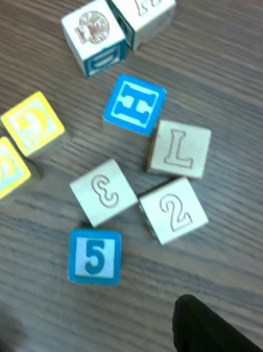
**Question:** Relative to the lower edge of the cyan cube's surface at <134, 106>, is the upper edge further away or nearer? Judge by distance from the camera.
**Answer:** further away

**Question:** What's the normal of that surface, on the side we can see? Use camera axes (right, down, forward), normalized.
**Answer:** x=0.05, y=-0.09, z=-0.99

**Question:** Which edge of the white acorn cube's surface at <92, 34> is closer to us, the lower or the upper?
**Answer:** the lower edge

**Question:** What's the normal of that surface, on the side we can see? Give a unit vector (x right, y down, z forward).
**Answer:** x=0.04, y=-0.08, z=-1.00

